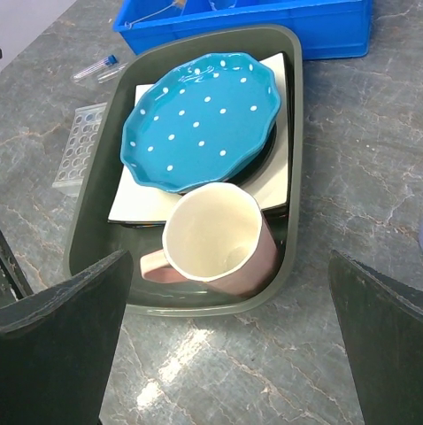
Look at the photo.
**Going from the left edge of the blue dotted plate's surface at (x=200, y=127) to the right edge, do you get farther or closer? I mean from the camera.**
Closer.

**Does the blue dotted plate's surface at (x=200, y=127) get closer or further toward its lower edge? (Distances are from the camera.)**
Closer.

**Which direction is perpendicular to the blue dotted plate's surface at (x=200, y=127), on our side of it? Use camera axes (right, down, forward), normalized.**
x=-0.41, y=-0.44, z=-0.80

